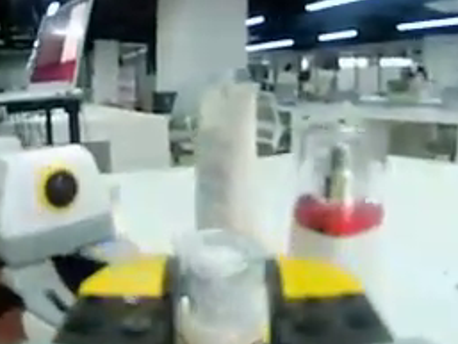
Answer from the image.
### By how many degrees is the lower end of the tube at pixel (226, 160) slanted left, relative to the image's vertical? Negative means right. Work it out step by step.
Ends: lower (224, 239); upper (227, 80)
Result: 1

